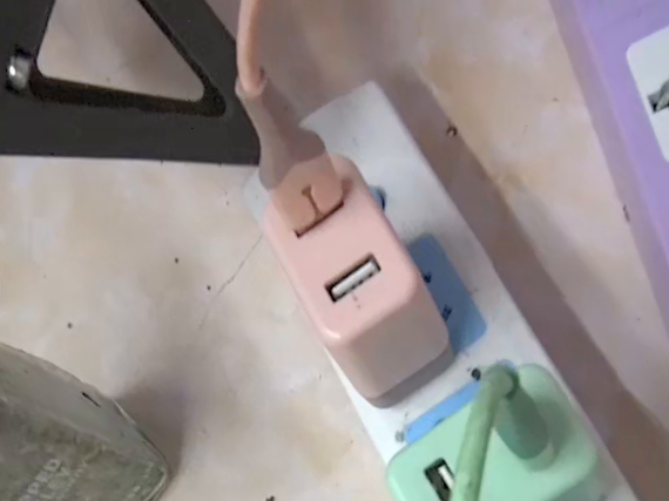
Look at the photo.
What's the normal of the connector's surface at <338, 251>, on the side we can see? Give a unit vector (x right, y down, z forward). (-0.26, -0.41, -0.88)
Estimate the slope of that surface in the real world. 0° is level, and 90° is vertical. 5°
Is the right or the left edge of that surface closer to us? Right
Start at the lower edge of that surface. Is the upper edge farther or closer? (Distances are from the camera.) Farther
